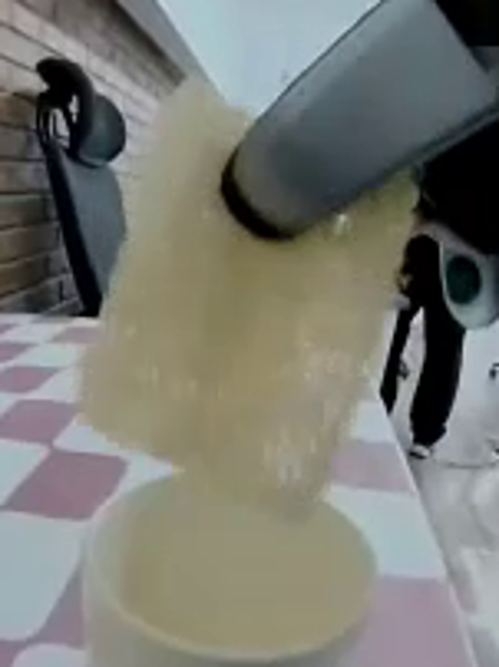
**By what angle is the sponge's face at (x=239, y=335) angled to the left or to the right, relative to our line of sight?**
3° right

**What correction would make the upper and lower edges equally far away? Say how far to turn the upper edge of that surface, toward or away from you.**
turn it 1° away from me

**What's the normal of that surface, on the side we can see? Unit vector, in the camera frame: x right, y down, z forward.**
[0.07, 0.02, -1.00]

